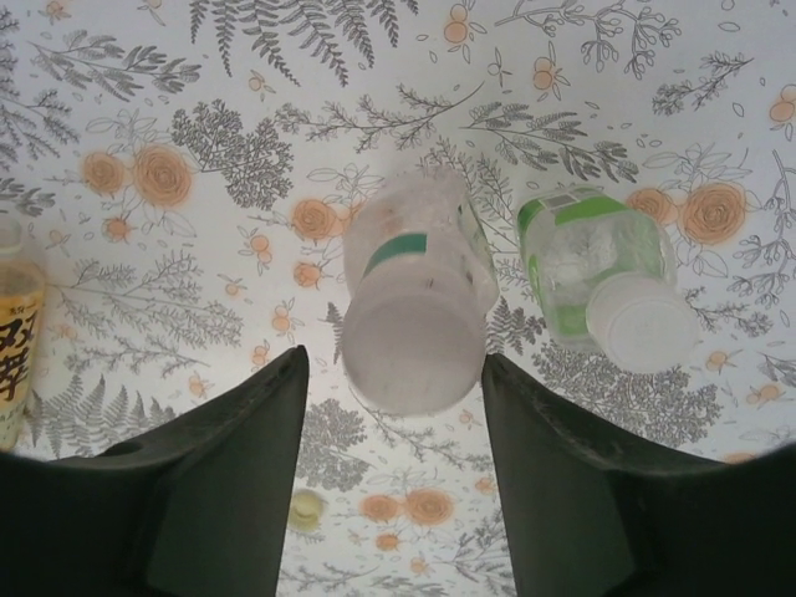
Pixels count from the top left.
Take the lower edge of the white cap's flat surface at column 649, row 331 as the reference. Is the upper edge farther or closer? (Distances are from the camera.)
closer
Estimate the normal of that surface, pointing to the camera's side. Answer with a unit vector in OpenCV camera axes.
[-0.16, 0.37, -0.92]
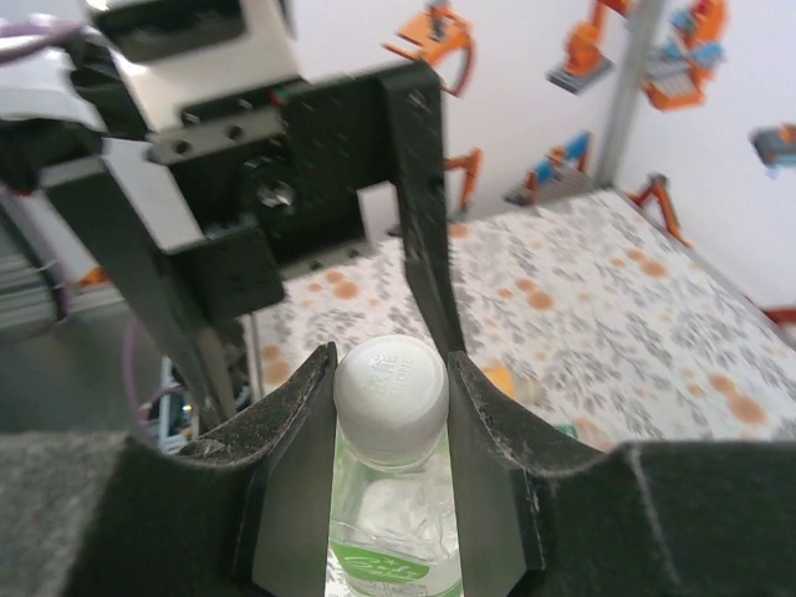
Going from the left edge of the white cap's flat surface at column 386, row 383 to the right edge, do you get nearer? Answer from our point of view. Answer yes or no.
yes
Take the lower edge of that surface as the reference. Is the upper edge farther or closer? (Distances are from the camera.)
farther
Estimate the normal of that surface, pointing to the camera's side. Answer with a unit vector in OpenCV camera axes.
[-0.11, -0.71, -0.70]
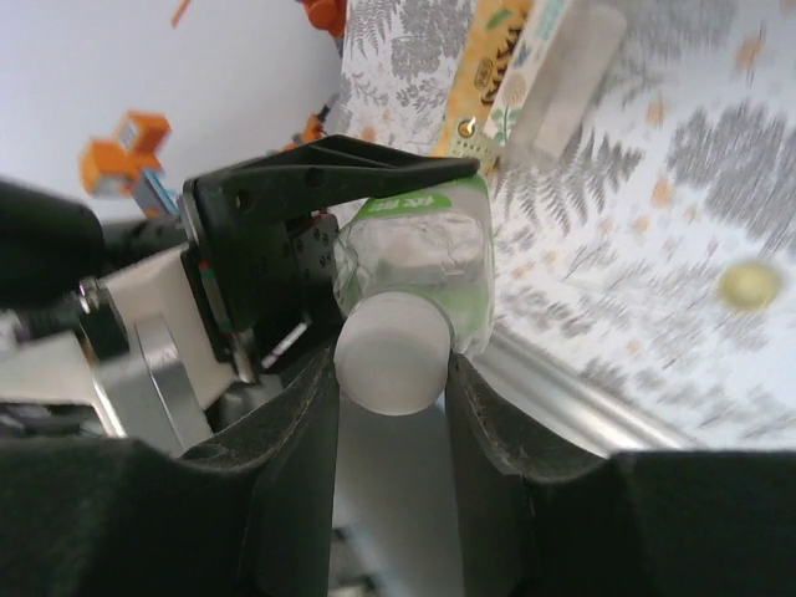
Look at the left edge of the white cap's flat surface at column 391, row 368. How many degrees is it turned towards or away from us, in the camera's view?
5° away
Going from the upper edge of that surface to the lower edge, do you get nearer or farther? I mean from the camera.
farther
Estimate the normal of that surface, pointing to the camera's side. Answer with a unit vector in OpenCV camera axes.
[-0.06, 0.25, -0.97]
